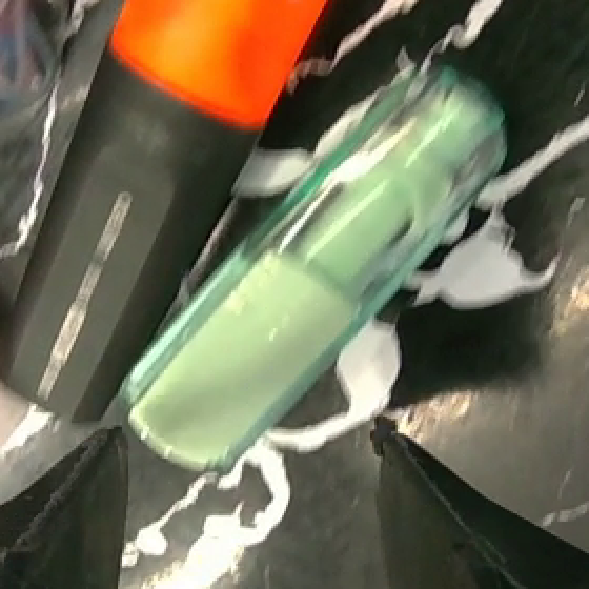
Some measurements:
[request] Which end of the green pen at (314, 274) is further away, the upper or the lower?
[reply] the lower end
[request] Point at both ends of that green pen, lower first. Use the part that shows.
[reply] (159, 455) and (479, 84)
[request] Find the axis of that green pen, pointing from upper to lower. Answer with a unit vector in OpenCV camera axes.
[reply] x=-0.61, y=0.71, z=0.35
